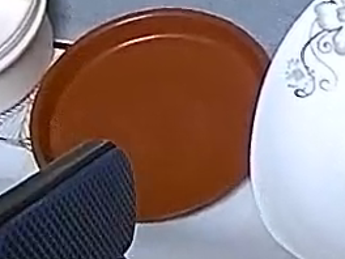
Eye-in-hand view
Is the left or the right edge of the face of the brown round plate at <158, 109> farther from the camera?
The left edge
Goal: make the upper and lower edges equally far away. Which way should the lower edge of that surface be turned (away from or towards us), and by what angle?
Turn it 32° away from us
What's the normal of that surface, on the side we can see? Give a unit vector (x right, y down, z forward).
x=-0.22, y=-0.49, z=-0.84
